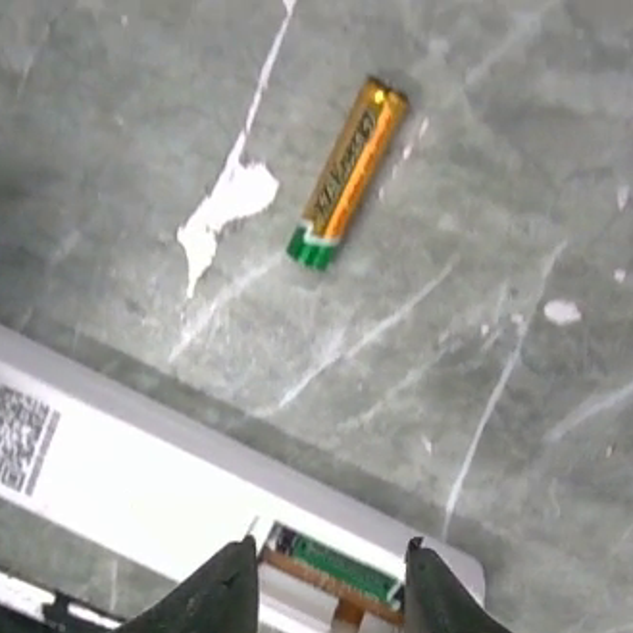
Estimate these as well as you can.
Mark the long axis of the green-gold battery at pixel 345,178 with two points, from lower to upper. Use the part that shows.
301,264 and 391,87

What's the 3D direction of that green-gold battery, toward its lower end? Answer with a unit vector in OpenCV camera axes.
x=-0.46, y=0.86, z=0.22

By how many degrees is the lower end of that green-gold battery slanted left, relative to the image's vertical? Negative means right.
27

